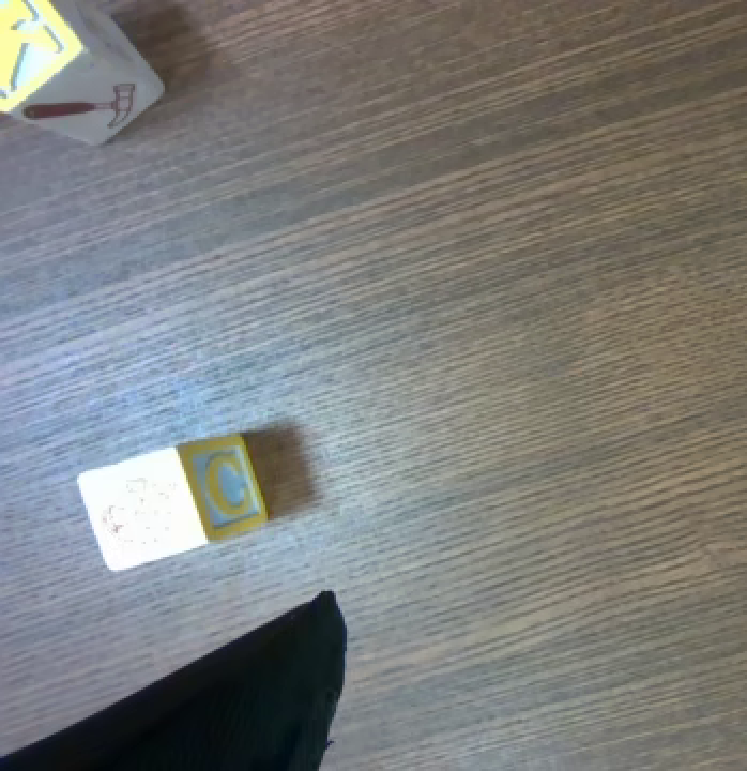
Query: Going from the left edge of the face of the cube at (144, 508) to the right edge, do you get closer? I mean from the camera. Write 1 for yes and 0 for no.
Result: 1
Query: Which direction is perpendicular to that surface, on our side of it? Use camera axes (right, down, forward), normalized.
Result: (-0.41, 0.08, -0.91)
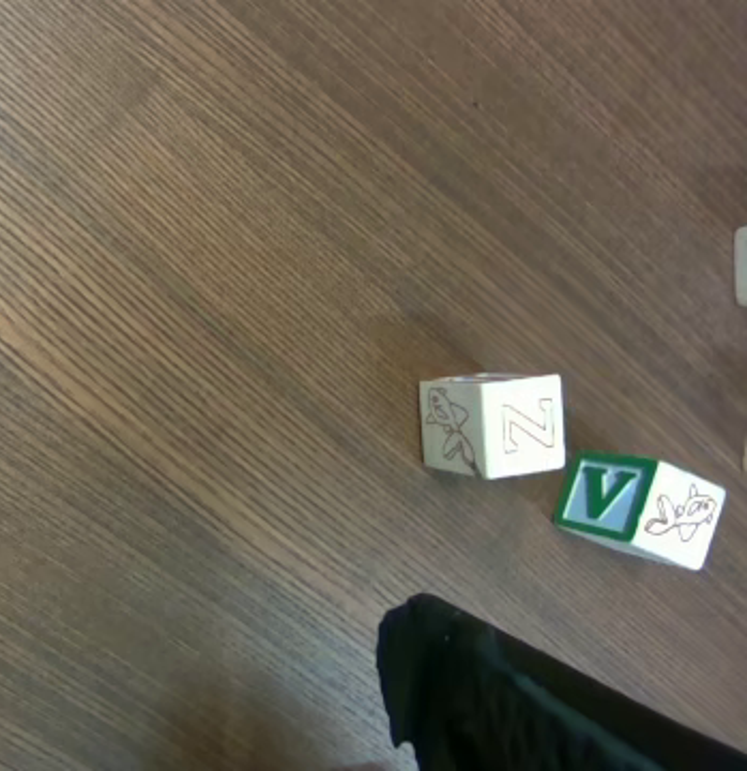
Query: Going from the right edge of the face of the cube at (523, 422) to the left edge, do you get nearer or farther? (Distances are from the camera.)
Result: nearer
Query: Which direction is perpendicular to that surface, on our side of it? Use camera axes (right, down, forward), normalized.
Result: (0.52, 0.06, -0.85)
